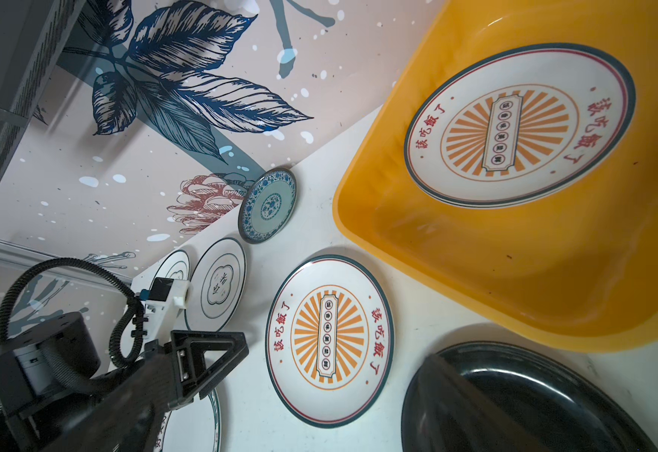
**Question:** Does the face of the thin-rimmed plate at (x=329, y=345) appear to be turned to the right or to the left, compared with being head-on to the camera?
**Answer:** to the left

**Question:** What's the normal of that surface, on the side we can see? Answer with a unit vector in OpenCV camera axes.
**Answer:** (-0.54, -0.39, -0.75)

